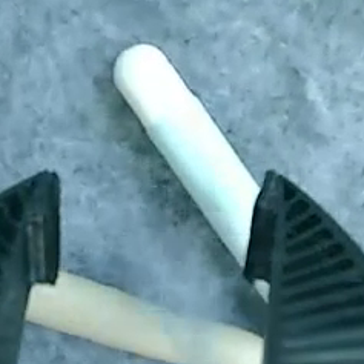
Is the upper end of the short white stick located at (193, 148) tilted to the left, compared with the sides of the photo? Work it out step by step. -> Ends: upper (128, 47); lower (262, 254)
Result: yes
